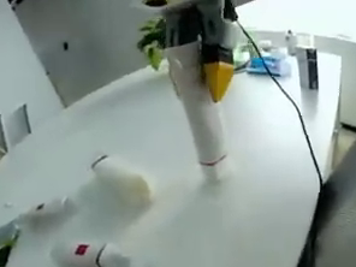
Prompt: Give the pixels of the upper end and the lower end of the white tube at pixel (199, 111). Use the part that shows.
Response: (175, 46) and (220, 179)

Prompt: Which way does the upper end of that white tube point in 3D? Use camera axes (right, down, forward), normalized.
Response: [-0.32, -0.89, -0.33]

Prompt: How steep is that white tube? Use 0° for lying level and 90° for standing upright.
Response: 84°

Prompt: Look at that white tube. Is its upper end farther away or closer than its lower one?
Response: closer

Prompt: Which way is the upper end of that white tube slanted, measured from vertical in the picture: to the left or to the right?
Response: left

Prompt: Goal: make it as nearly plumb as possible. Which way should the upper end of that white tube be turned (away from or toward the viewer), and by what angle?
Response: turn it 4° toward the viewer

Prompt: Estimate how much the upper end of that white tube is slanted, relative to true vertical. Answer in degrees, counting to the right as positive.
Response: -5

